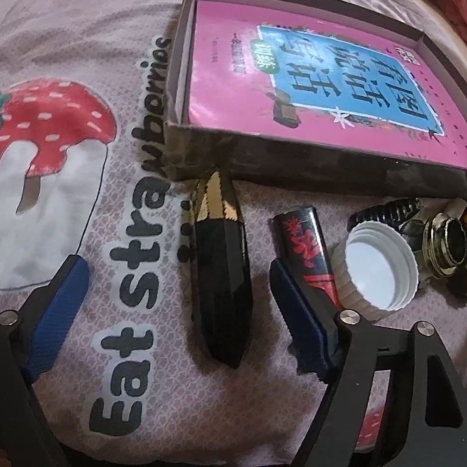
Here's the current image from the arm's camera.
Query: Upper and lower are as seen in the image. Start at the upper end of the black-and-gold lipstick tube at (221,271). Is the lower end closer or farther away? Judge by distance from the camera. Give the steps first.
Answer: Ends: lower (228,369); upper (210,172)
Axis, upper to lower (right, down, forward): (0.12, 0.95, -0.28)
Result: closer
